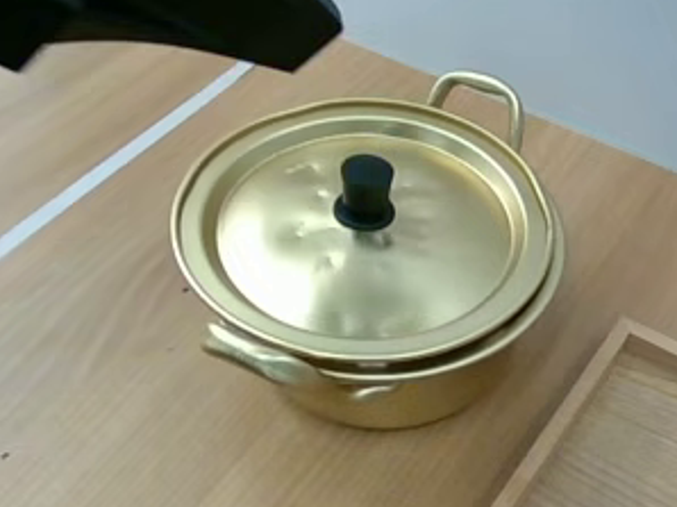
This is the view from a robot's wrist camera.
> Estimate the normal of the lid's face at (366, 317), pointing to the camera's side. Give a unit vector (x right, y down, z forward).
x=-0.06, y=-0.71, z=-0.70
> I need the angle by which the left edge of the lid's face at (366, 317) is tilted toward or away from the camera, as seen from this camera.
3° away from the camera
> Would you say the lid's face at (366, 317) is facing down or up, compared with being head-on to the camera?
Up
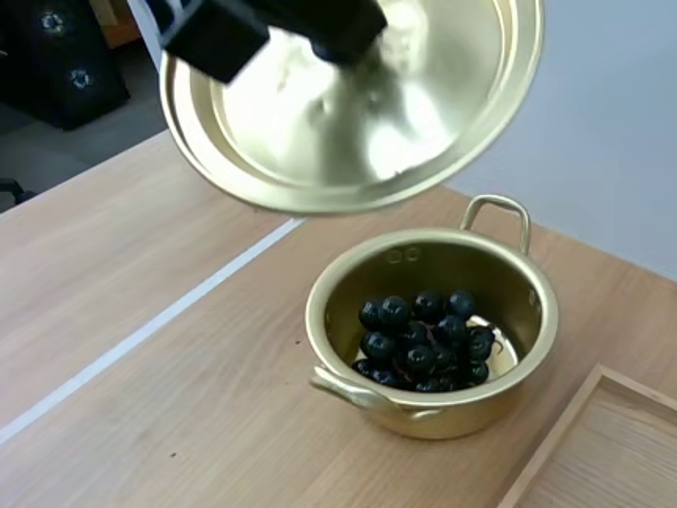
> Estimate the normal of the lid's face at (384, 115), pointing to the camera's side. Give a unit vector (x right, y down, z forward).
x=-0.26, y=-0.36, z=-0.89
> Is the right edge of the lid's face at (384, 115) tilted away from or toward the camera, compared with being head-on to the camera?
Toward the camera
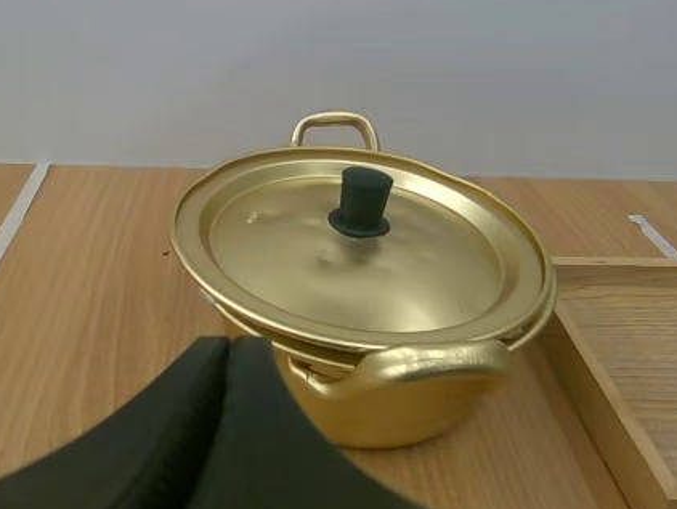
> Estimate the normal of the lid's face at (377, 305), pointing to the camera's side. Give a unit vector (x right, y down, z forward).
x=0.12, y=-0.81, z=-0.57
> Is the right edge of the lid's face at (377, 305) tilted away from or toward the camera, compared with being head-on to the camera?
Away from the camera
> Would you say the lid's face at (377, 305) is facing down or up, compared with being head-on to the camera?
Up
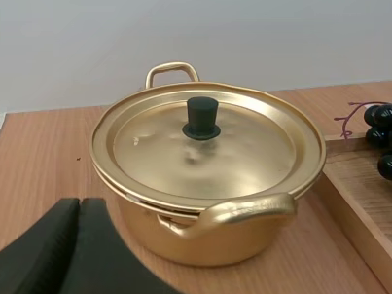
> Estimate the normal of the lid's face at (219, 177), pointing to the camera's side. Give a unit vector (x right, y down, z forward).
x=0.03, y=-0.83, z=-0.55
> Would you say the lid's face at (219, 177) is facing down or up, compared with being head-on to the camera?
Up
